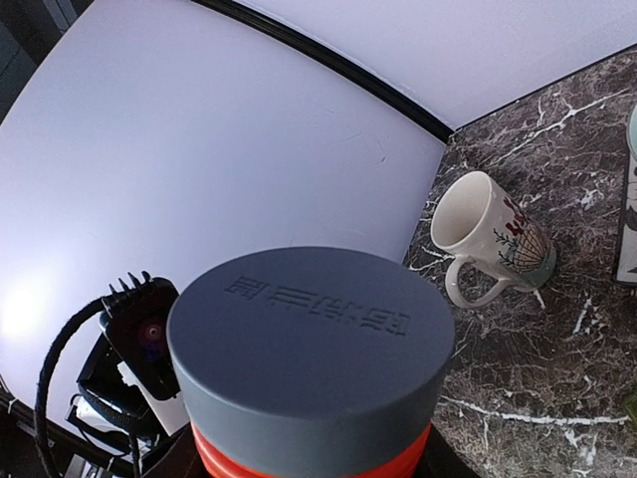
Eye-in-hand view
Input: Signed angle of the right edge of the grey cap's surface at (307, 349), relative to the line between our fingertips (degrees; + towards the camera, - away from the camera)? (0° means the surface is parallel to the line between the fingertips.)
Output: -1
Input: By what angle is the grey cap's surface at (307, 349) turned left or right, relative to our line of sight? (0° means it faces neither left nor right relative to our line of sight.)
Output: 0°
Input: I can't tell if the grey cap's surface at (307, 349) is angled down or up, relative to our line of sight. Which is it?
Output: up
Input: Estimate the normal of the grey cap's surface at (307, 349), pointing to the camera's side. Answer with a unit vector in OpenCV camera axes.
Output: (0.02, -0.87, -0.49)
